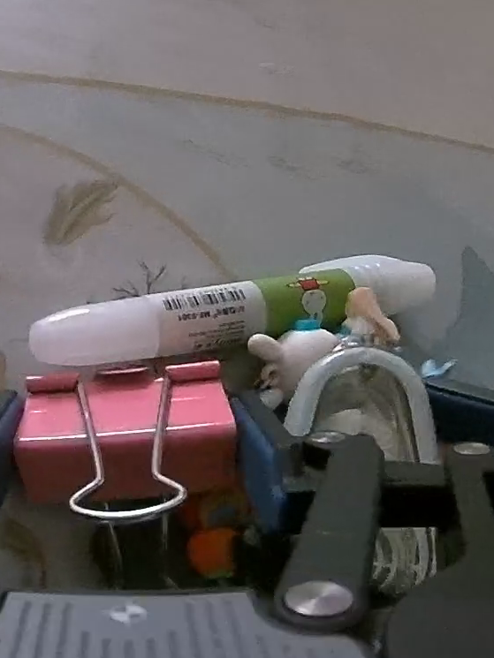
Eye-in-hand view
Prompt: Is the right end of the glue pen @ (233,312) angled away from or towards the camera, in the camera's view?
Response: Away from the camera

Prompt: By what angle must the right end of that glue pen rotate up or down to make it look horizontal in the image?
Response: Turn it 12 degrees down

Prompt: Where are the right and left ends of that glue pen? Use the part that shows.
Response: (433,266) and (30,352)

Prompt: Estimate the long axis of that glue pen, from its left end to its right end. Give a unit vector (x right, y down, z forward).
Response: [0.84, -0.19, 0.50]

